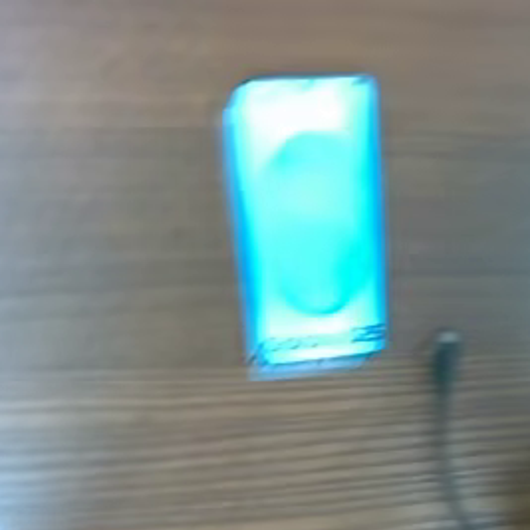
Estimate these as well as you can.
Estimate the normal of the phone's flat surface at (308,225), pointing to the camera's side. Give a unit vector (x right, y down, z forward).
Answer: [0.07, 0.12, -0.99]
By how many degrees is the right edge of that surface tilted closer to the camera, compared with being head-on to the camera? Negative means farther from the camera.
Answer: -8
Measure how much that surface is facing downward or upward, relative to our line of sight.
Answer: Downward by 4°.
